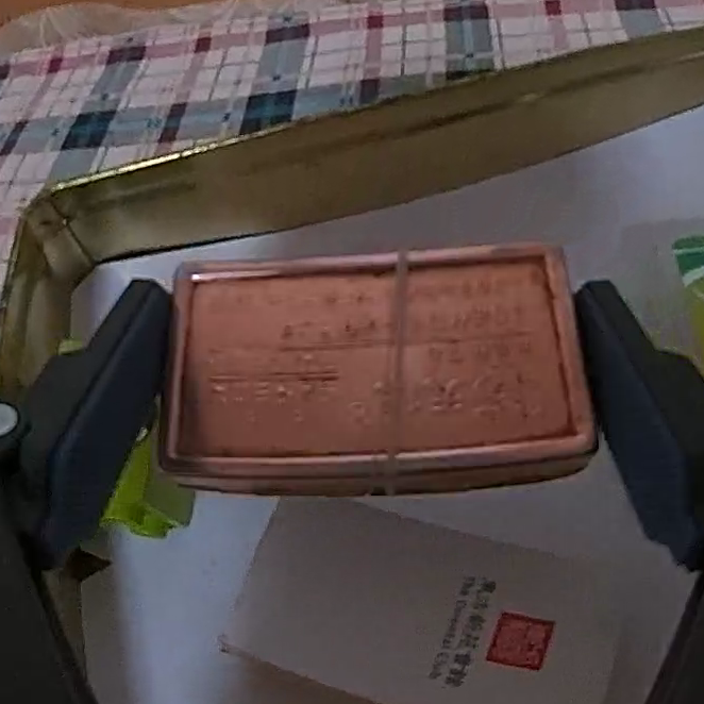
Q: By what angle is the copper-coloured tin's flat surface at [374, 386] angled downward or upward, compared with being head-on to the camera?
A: 17° upward
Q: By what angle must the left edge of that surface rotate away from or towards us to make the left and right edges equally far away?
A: turn it 5° towards us
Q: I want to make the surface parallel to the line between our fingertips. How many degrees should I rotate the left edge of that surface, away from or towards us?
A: turn it 6° towards us
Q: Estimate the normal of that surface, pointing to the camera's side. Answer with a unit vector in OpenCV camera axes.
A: (-0.11, -0.34, -0.93)
